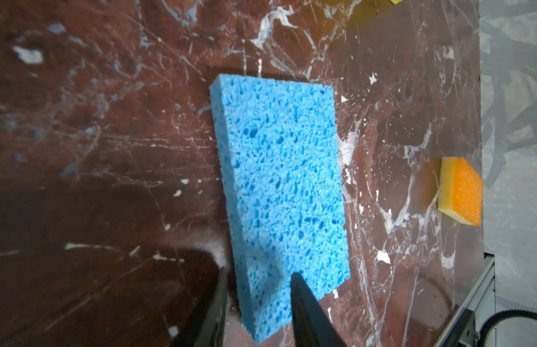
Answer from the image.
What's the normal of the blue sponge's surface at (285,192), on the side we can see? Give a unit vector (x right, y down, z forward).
x=0.55, y=0.01, z=-0.83

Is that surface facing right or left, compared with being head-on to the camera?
right

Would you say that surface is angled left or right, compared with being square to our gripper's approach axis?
right

